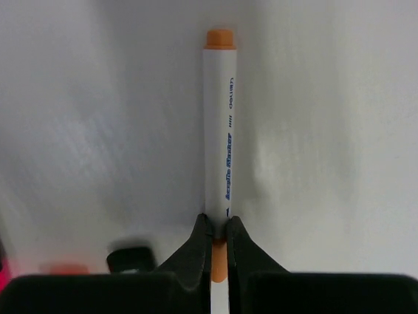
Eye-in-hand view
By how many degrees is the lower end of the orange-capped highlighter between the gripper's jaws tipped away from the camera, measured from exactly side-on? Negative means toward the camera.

21

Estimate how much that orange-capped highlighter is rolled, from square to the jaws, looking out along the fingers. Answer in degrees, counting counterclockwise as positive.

-1

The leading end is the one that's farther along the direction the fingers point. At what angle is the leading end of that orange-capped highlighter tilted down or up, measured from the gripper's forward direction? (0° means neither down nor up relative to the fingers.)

up by 63 deg

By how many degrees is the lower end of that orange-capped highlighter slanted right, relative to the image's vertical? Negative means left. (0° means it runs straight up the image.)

0

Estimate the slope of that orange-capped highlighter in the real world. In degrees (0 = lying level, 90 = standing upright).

3 deg

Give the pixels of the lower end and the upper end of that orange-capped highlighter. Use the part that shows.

(219, 281) and (218, 29)

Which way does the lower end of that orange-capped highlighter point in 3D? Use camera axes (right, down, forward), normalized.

(0.01, 0.95, 0.30)

